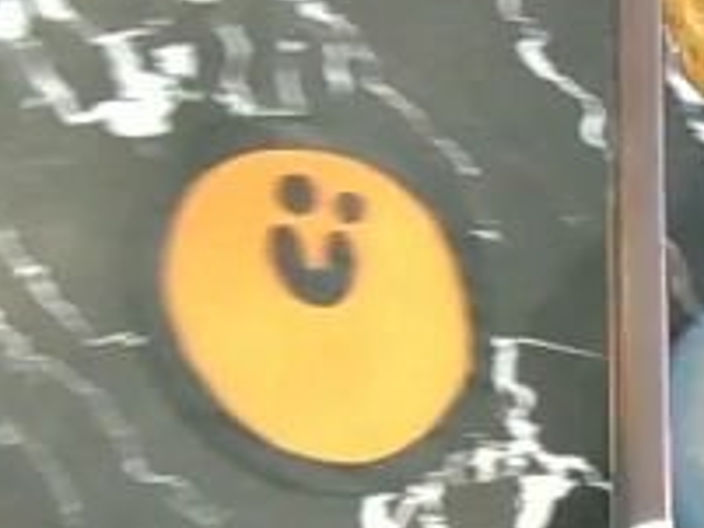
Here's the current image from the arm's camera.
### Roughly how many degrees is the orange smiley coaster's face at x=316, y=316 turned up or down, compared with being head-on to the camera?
Up by 5 degrees

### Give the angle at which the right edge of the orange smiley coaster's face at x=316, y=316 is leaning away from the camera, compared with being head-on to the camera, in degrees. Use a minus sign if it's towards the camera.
13

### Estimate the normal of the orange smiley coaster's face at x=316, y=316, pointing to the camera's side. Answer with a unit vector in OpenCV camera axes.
(0.24, -0.11, -0.96)

